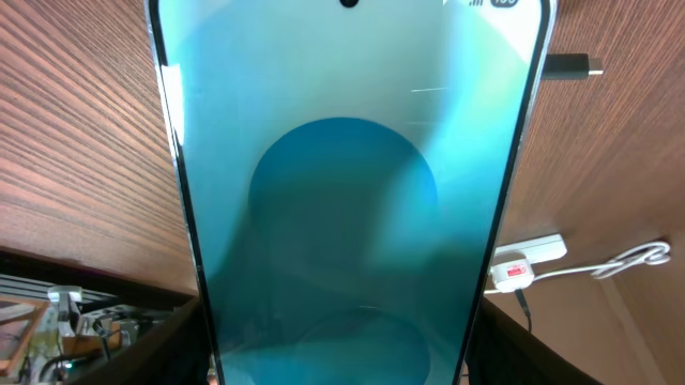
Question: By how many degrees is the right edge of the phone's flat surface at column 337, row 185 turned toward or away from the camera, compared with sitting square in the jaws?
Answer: toward by 1 deg

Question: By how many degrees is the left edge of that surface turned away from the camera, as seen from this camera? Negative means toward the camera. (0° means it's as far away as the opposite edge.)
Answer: 3

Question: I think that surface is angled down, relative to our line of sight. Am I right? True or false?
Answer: true

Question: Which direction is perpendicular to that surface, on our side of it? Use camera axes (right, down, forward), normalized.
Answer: (-0.03, 0.43, -0.90)

